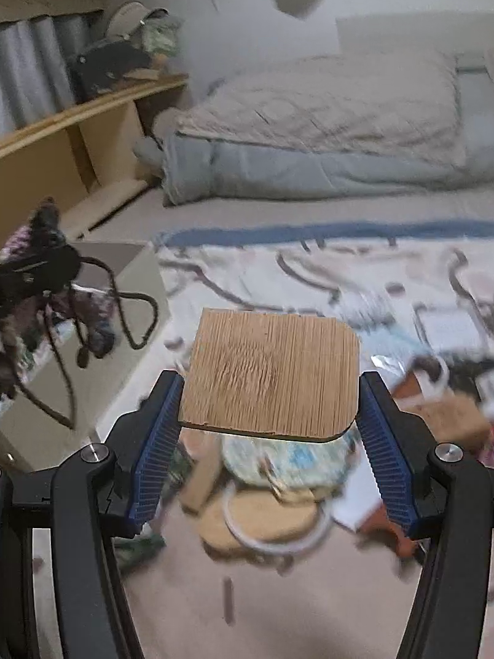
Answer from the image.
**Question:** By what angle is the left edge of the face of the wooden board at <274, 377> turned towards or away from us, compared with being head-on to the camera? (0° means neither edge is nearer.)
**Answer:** away by 4 deg

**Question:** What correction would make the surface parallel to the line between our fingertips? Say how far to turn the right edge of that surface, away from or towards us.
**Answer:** turn it away from us by 5 deg

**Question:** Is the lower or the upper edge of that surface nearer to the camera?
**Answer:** lower

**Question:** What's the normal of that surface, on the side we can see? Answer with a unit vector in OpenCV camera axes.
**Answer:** x=-0.14, y=-0.46, z=-0.88

